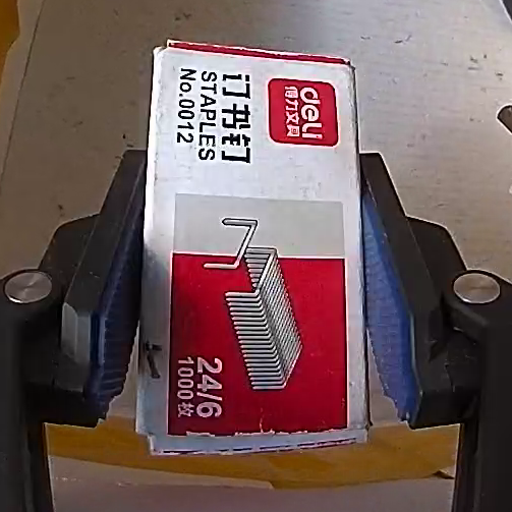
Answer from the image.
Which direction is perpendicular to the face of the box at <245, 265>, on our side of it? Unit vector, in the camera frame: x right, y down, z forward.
x=0.21, y=-0.13, z=-0.97
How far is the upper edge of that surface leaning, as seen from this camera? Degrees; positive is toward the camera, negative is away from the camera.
-7
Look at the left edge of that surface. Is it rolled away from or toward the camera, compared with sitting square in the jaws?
Toward the camera.
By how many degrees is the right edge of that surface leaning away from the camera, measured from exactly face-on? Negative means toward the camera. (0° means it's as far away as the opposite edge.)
11
